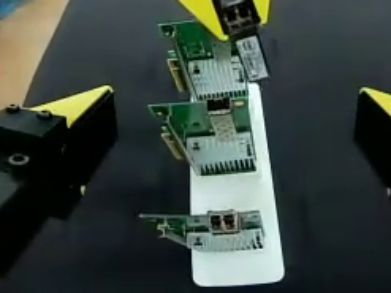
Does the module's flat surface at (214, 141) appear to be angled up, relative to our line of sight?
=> no
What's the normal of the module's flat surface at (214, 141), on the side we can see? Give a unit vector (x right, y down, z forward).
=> x=-0.02, y=0.88, z=-0.47
